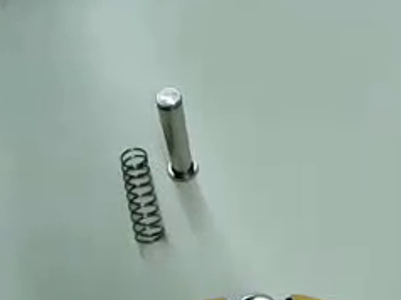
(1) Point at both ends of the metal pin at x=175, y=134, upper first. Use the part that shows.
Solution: x=167, y=88 and x=184, y=180
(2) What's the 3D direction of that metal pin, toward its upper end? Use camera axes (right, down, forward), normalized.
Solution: [-0.07, -0.59, -0.80]
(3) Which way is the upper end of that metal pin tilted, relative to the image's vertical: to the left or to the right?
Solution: To the left
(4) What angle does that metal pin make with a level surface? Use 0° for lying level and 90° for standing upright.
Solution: 89°
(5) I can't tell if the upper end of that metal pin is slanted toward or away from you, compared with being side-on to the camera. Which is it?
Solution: Toward me
